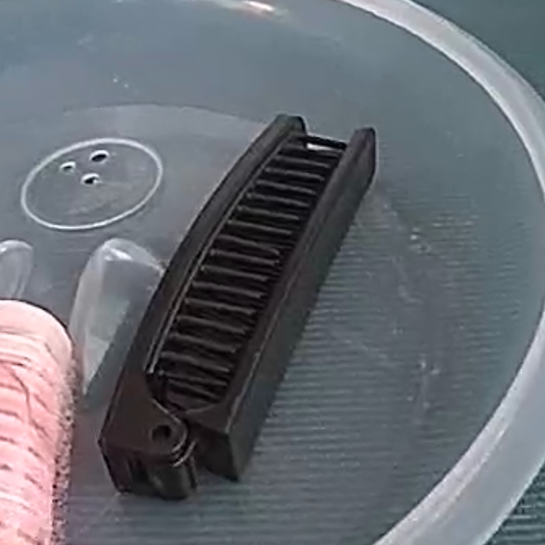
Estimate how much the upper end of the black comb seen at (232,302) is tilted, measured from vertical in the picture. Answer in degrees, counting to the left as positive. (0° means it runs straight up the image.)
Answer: -26
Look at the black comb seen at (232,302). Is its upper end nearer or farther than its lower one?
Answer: farther
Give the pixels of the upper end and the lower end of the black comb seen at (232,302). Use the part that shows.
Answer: (332,107) and (140,501)
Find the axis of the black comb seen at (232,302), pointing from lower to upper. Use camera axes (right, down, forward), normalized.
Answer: x=0.32, y=-0.68, z=0.66
